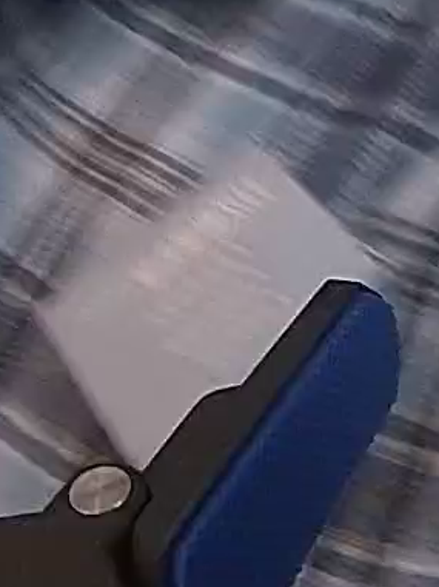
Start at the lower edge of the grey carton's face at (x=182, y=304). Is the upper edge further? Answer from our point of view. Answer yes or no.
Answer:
yes
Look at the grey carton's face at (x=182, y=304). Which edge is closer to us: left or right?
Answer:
right
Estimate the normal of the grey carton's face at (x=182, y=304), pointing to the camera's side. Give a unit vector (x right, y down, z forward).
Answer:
(-0.35, -0.45, -0.82)
